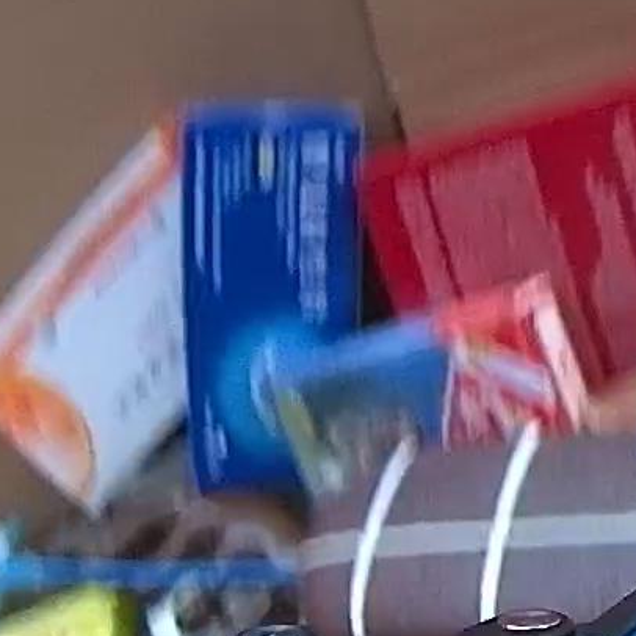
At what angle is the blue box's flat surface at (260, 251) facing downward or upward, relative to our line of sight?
Down by 10 deg
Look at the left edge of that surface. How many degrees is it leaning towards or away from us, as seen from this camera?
Towards by 4 deg
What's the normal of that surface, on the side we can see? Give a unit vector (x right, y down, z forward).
(0.12, 0.22, -0.97)
